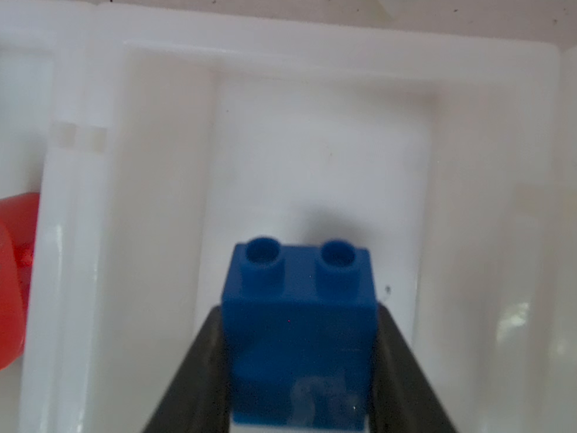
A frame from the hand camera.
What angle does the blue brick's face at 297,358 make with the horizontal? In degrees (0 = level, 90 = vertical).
12 degrees
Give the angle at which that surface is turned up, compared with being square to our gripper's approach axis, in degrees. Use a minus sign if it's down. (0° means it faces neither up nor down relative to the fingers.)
17
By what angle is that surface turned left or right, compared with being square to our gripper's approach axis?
4 degrees left
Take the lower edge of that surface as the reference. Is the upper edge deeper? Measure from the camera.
no
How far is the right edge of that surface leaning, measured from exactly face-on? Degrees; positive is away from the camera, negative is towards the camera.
-5
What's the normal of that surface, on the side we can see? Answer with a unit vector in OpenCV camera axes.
x=-0.08, y=0.42, z=-0.90
